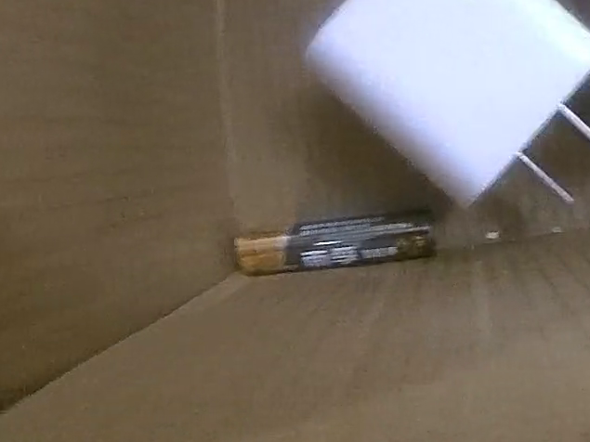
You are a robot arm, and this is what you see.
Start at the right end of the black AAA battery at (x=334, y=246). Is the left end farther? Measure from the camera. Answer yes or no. Yes
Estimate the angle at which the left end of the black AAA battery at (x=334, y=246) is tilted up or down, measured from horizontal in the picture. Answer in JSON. {"direction": "down", "degrees": 7}
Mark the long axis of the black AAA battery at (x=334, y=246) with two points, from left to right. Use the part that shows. (x=235, y=258) and (x=434, y=232)
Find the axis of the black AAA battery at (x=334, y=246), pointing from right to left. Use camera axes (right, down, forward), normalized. [-0.94, 0.13, 0.30]
